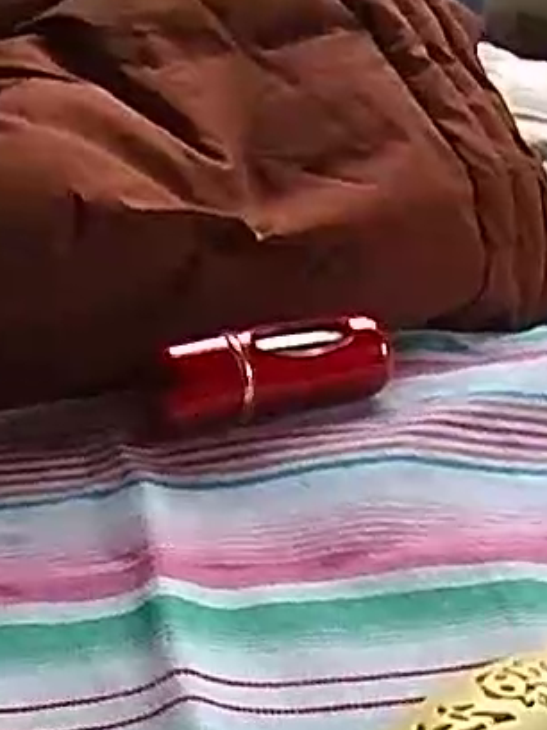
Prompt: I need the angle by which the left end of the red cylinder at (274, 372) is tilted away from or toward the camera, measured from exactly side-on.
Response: Toward by 29 degrees.

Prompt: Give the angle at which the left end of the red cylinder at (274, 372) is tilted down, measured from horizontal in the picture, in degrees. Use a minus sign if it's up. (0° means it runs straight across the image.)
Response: 8

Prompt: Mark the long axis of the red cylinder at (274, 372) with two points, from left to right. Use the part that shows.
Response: (156, 390) and (392, 359)

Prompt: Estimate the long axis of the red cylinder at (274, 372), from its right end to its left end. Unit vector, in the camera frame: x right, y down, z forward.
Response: (-0.87, 0.11, -0.49)

